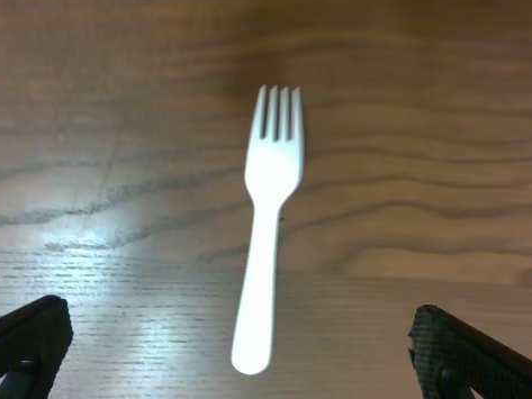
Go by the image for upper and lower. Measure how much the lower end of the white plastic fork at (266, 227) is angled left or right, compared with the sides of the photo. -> Left by 7 deg.
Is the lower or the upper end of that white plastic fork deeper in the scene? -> Lower.
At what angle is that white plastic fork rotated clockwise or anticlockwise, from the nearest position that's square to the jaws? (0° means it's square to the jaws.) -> Clockwise by 4 deg.
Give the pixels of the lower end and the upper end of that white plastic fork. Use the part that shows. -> (249, 374) and (281, 87)
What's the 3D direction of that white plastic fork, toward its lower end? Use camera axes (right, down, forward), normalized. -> (-0.10, 0.92, 0.38)
